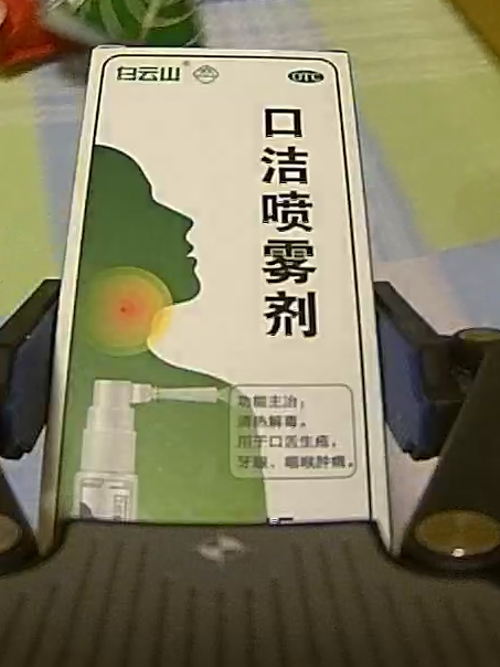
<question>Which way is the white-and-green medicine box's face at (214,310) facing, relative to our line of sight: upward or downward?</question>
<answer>upward</answer>
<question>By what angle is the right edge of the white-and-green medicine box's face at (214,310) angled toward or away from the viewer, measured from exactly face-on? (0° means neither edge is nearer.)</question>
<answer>away from the viewer by 1 degree</answer>
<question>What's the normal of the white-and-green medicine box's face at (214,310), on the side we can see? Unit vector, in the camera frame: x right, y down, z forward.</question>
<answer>[0.05, -0.38, -0.93]</answer>
